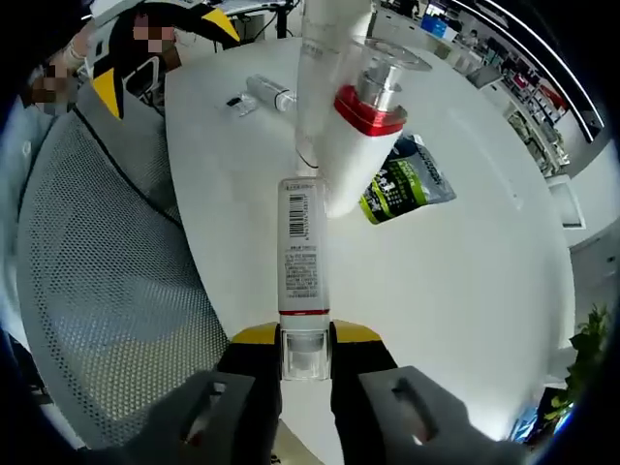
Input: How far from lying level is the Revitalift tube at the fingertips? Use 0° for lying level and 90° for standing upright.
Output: 2°.
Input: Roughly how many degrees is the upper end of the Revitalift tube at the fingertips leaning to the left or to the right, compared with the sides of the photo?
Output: Left by 2°.
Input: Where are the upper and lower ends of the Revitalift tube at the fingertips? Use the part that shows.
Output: (300, 177) and (306, 380)
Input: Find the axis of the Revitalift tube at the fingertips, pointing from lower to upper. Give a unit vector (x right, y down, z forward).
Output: (-0.04, -0.96, 0.28)
